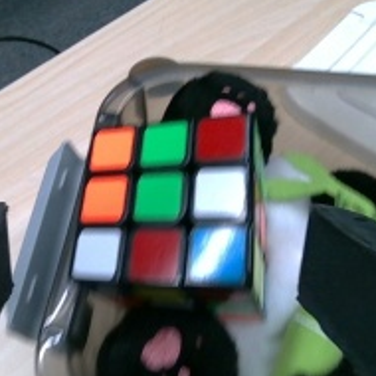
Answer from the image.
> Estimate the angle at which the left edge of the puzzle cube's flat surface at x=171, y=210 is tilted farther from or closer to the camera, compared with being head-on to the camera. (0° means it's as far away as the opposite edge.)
Farther from the camera by 10 deg.
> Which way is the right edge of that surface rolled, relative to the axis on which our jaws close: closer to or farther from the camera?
Closer to the camera.
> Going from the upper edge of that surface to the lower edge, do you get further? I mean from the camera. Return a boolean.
False
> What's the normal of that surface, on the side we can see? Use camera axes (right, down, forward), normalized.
(-0.13, -0.48, -0.87)
